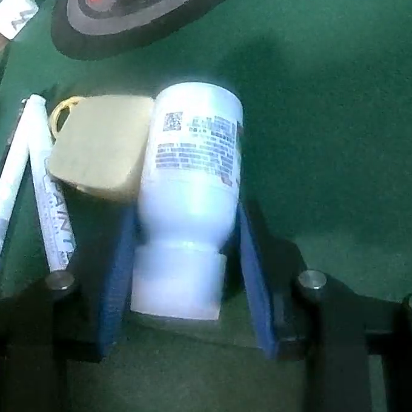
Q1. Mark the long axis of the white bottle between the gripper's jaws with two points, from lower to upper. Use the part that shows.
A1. column 175, row 319 and column 201, row 82

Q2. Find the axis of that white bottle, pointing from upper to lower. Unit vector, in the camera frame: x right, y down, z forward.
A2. x=-0.09, y=0.98, z=-0.16

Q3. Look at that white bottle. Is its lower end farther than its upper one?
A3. nope

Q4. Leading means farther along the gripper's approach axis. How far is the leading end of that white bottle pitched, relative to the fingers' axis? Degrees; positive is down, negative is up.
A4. -52

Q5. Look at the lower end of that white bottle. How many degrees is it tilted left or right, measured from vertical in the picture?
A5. left by 6 deg

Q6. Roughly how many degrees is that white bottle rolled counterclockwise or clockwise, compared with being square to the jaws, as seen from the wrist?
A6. clockwise by 8 deg

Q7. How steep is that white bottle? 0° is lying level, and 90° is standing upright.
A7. 6 deg

